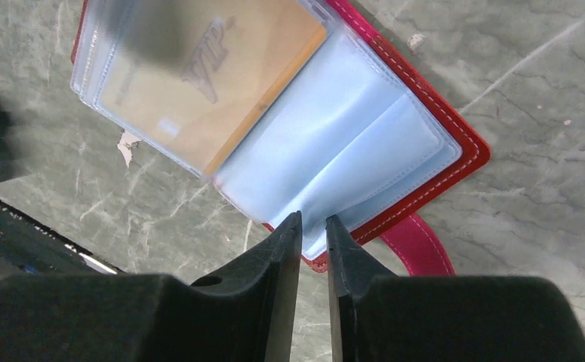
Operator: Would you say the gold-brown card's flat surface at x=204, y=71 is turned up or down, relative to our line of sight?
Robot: down
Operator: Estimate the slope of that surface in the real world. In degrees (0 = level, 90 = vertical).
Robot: 14°
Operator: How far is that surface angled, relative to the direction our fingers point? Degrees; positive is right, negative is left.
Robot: -7
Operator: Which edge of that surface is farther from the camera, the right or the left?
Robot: the left edge
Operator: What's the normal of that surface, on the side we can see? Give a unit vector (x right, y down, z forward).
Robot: [-0.21, 0.61, -0.76]
